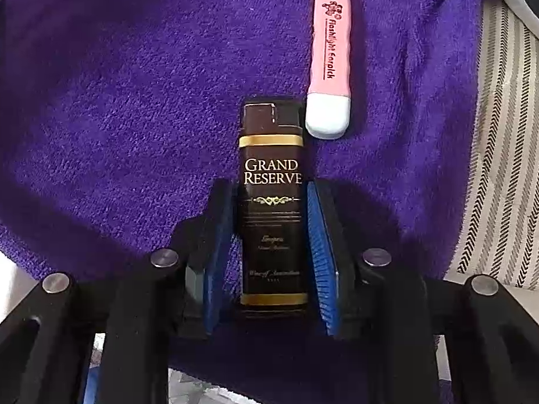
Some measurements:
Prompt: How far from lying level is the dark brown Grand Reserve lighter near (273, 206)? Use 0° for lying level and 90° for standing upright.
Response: 1°

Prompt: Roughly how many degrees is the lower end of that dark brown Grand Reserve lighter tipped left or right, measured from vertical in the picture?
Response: 0°

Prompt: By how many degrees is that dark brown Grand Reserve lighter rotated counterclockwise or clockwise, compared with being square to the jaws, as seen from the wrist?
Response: 0°

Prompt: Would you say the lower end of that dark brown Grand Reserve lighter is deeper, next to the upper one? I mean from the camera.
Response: No

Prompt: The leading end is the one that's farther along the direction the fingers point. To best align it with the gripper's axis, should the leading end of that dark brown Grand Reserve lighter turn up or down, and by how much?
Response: Turn it 50° down

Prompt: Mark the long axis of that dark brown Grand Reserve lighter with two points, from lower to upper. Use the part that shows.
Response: (273, 314) and (273, 97)

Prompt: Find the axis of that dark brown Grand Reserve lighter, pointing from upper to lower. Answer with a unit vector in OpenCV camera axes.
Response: [0.00, 0.99, -0.16]

